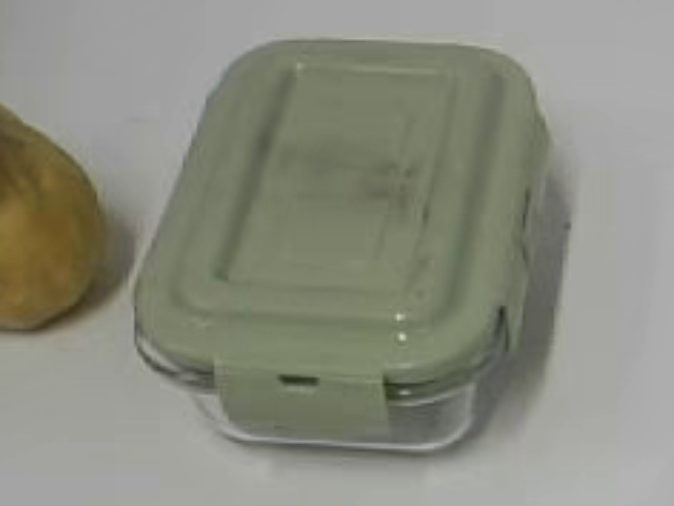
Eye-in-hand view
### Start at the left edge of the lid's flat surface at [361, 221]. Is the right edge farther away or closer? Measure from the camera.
closer

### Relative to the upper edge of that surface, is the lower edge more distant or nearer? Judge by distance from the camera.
nearer

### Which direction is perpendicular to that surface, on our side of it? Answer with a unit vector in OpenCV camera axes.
x=-0.13, y=-0.73, z=-0.67

